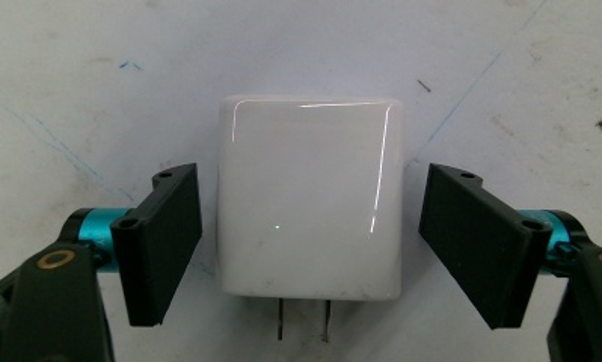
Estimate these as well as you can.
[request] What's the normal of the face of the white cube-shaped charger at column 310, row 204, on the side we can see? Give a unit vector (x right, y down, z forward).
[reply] x=0.01, y=0.01, z=-1.00
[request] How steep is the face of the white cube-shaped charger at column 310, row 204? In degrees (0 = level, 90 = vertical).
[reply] 1 degree
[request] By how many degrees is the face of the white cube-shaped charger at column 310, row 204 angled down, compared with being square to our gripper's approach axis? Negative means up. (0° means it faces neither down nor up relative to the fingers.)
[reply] -17
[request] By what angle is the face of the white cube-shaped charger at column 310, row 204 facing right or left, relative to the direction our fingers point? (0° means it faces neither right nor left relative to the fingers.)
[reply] Left by 3 degrees
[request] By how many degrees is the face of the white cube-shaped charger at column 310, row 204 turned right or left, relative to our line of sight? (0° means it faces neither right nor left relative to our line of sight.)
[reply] Right by 2 degrees
